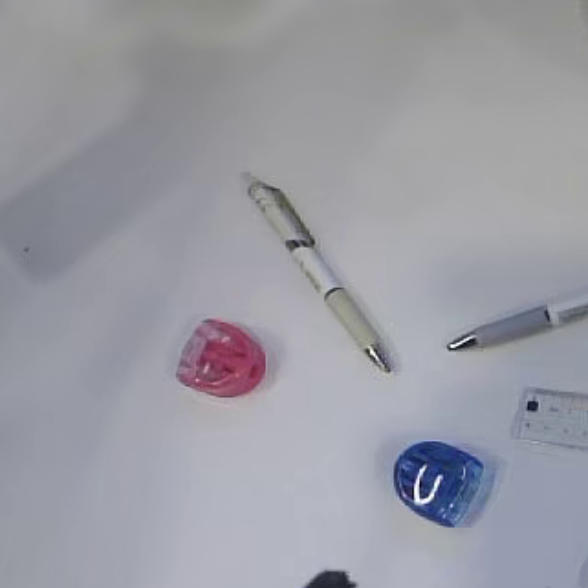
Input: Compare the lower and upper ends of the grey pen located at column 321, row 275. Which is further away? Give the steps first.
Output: Ends: upper column 248, row 170; lower column 389, row 372
Axis, lower to upper (right, down, forward): (-0.46, -0.71, 0.53)
Result: upper
